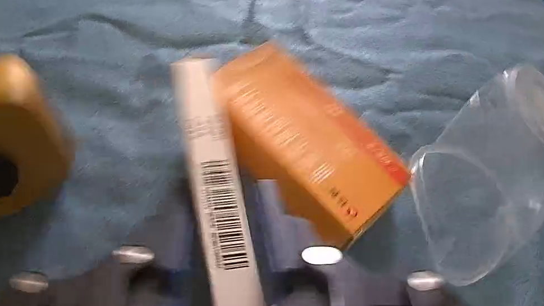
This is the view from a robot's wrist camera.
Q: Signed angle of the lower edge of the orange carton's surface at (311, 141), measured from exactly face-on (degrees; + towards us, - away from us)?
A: 36
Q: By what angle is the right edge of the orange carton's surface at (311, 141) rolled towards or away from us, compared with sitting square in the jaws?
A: towards by 3°
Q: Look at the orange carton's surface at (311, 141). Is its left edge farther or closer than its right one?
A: closer
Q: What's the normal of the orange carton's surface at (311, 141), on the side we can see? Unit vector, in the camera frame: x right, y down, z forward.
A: x=0.08, y=-0.55, z=-0.83
